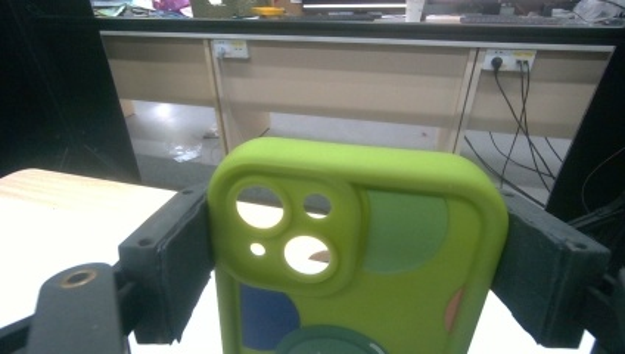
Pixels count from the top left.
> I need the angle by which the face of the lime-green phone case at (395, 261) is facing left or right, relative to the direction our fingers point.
7 degrees left
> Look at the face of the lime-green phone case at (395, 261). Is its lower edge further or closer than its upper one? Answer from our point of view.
Further
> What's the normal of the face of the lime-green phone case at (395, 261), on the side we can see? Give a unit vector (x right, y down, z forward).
x=-0.11, y=0.28, z=-0.95
